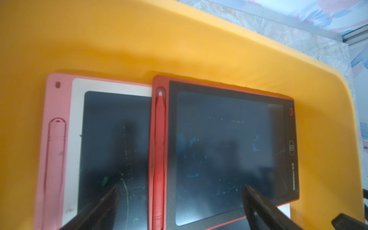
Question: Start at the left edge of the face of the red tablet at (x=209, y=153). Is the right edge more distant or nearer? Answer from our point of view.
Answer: more distant

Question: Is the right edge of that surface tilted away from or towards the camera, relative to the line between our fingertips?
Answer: away

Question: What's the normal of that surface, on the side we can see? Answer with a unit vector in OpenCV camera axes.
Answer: (0.40, -0.10, -0.91)

